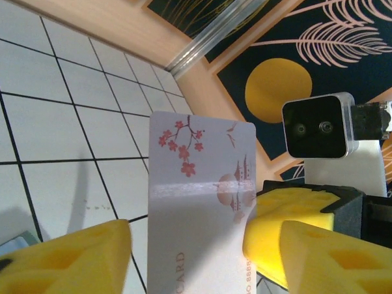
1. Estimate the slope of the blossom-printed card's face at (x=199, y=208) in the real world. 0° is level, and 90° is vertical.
41 deg
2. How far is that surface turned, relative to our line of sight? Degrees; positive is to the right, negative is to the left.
35
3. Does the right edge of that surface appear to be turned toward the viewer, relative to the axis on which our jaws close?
no
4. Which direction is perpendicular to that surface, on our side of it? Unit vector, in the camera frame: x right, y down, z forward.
[0.55, 0.02, -0.83]
